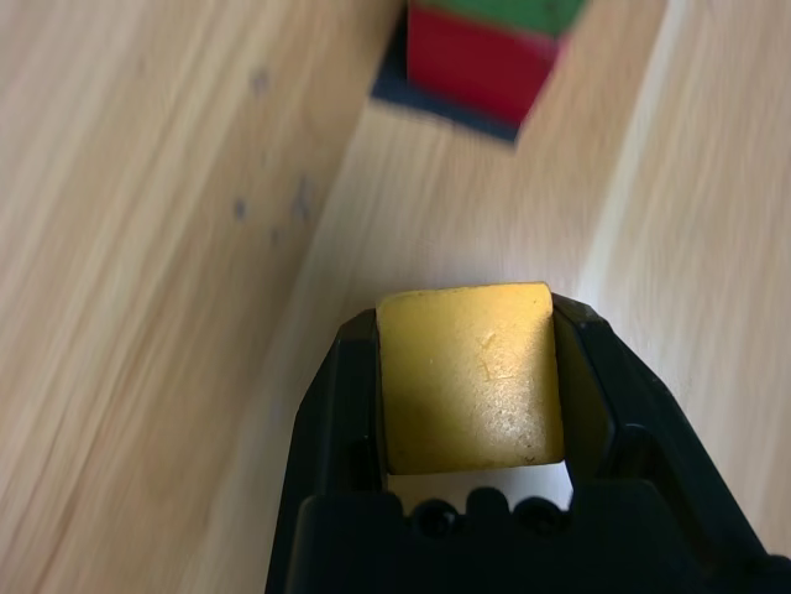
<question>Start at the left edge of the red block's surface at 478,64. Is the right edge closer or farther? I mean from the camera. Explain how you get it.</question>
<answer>Normal (right, down, forward): x=-0.42, y=0.90, z=-0.14
Result: closer</answer>
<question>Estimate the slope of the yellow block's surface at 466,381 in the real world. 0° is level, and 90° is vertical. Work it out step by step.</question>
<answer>Normal (right, down, forward): x=-0.08, y=-0.15, z=-0.98
Up: x=-0.01, y=-0.13, z=-0.99
Result: 4 degrees</answer>
